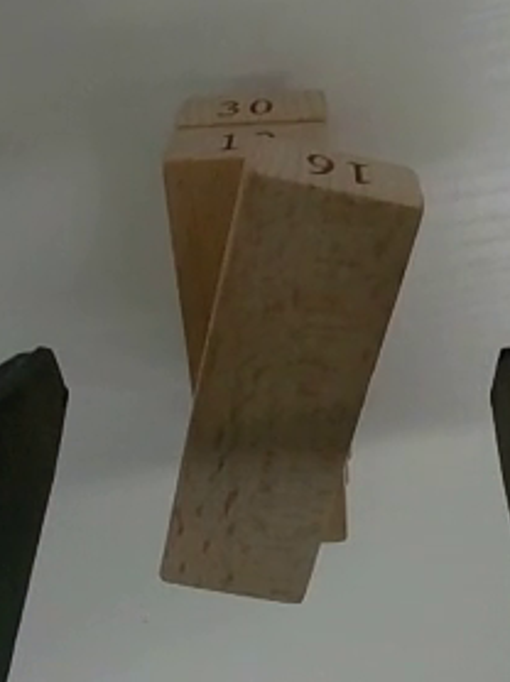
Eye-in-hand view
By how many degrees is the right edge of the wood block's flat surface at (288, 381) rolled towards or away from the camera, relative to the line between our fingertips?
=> Towards by 3°
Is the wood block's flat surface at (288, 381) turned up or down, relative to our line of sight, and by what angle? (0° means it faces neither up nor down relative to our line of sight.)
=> Down by 34°
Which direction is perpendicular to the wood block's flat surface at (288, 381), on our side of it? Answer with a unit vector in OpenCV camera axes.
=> [-0.10, 0.52, -0.85]
